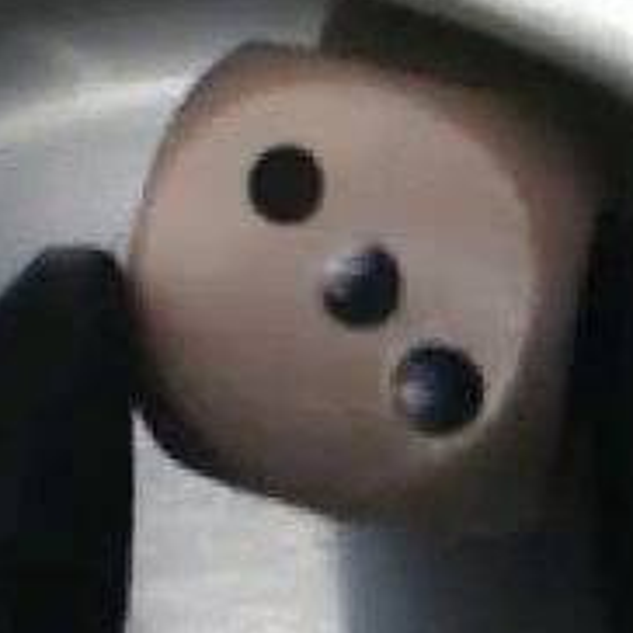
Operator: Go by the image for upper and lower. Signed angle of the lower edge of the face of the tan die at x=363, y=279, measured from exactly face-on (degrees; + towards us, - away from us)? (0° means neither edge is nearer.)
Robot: -8
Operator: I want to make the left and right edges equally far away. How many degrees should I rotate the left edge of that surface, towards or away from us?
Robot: Turn it 12 deg towards us.
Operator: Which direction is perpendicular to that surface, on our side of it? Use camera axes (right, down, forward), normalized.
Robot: [-0.24, 0.15, -0.96]
